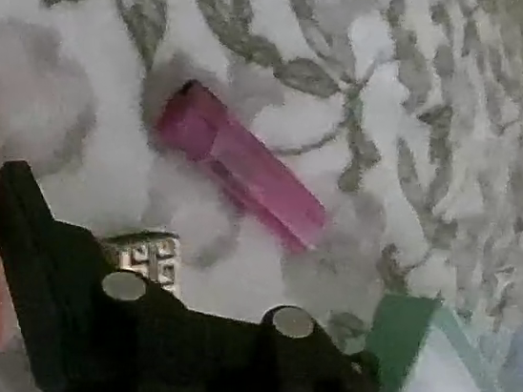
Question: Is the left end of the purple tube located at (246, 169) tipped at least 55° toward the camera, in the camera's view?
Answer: no

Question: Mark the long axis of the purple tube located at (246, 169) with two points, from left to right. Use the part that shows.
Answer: (170, 99) and (319, 239)

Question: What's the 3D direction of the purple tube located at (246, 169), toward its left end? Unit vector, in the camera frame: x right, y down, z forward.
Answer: x=-0.55, y=-0.48, z=-0.68

